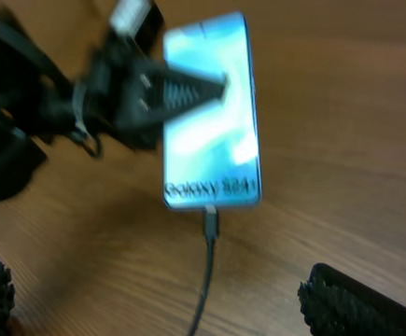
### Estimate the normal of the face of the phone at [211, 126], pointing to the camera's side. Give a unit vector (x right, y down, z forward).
[-0.18, -0.22, -0.96]

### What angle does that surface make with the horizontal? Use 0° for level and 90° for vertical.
20°

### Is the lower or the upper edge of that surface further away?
The upper edge

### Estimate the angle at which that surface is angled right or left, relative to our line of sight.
Left by 10°

